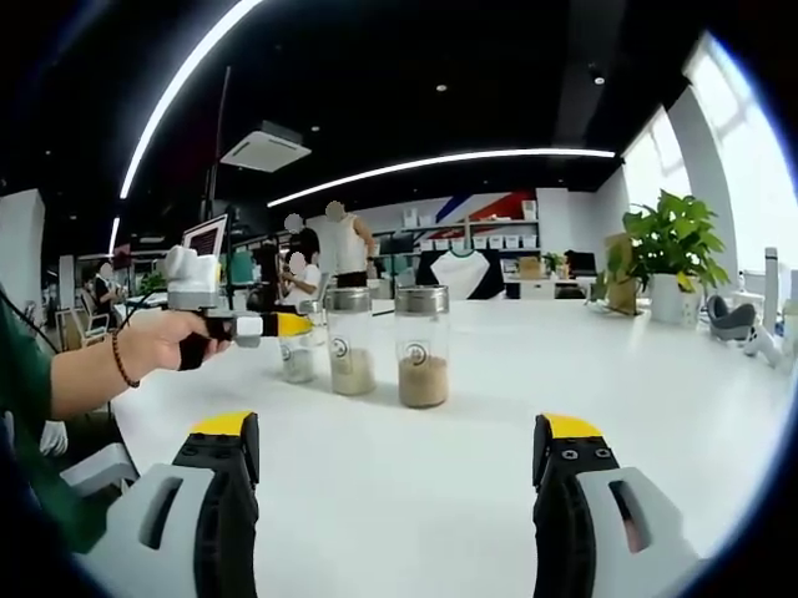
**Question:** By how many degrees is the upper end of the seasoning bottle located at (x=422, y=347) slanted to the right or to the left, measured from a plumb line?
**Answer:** 1 degree to the left

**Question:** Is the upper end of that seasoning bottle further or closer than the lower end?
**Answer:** Closer

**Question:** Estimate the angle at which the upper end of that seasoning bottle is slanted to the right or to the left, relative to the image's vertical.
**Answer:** 2 degrees to the left

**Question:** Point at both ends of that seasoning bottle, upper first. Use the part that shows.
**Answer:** (x=419, y=286) and (x=424, y=407)

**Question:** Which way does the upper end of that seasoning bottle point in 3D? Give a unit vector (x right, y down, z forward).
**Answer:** x=-0.06, y=-0.99, z=-0.12

